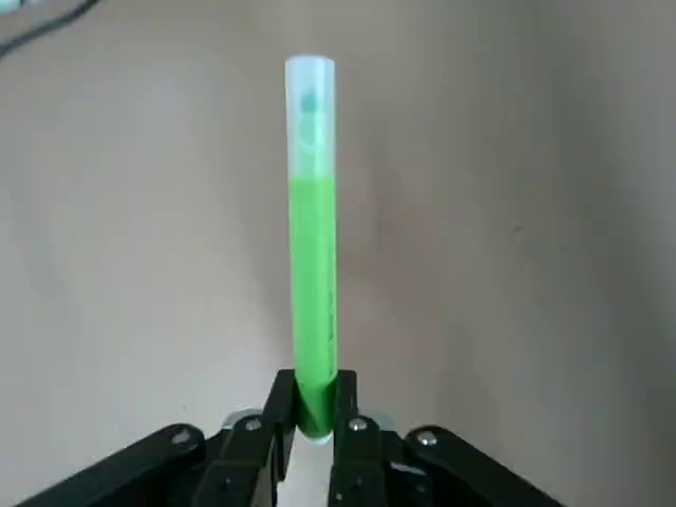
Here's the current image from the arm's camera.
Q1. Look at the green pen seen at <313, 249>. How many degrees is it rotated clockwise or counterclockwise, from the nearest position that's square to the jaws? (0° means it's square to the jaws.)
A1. 0°

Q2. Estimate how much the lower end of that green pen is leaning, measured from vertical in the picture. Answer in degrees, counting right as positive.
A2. 1

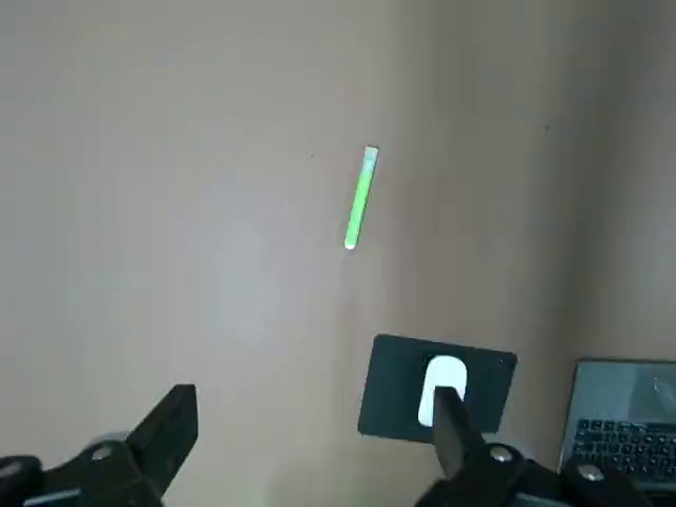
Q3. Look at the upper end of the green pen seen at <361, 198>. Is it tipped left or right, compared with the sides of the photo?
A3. right

